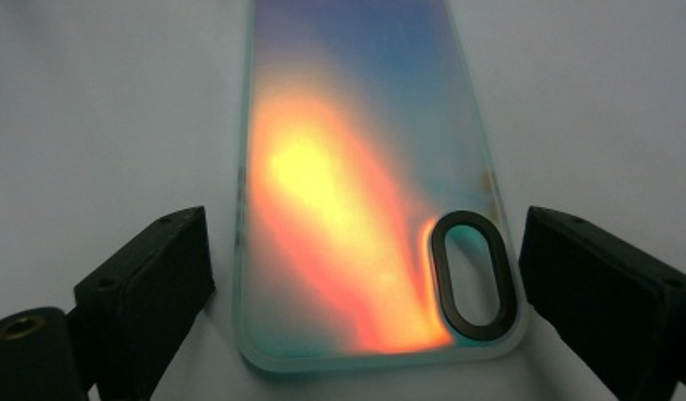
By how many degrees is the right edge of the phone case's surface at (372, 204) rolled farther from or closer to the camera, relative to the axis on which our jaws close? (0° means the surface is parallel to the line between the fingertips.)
0 deg

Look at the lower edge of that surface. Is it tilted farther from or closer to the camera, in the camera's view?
Closer to the camera

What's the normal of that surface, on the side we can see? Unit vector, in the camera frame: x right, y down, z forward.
x=0.05, y=-0.40, z=-0.92

